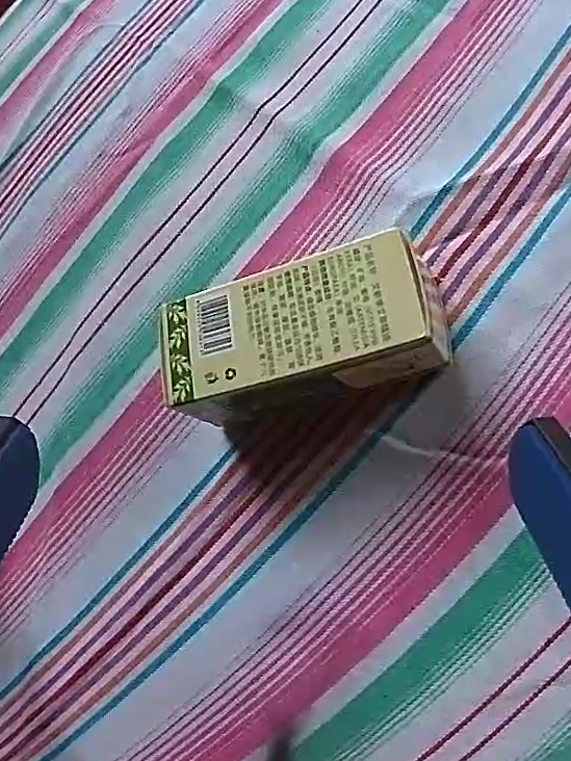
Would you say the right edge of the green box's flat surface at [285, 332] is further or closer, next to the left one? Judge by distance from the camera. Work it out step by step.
Normal (right, down, forward): x=-0.40, y=-0.23, z=-0.89
Result: closer
